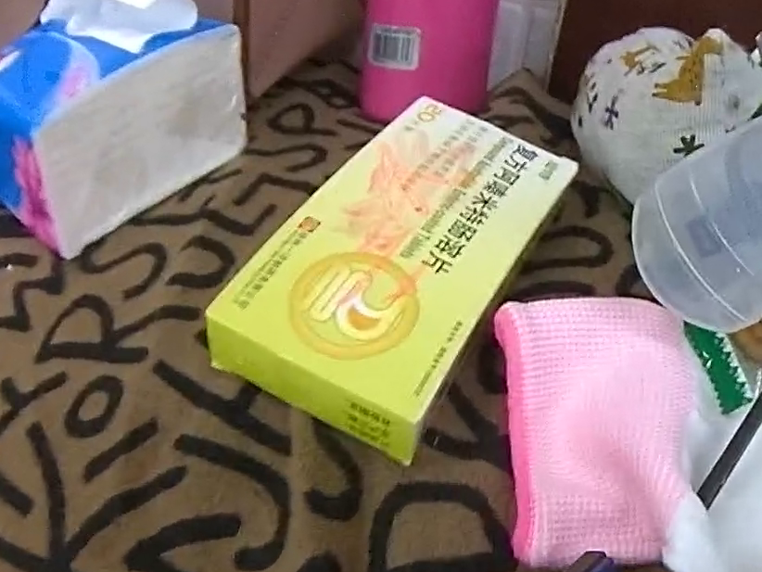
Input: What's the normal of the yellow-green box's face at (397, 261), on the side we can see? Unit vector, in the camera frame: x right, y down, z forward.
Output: [0.07, -0.66, -0.75]
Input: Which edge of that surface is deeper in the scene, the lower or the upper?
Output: upper
